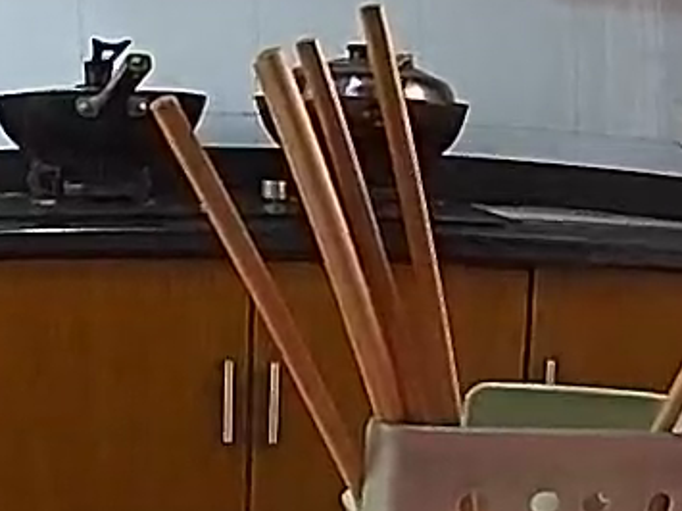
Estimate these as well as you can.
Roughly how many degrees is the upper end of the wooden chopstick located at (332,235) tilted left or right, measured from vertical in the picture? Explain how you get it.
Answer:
Ends: upper (263,49); lower (395,423)
Result: 19 degrees left
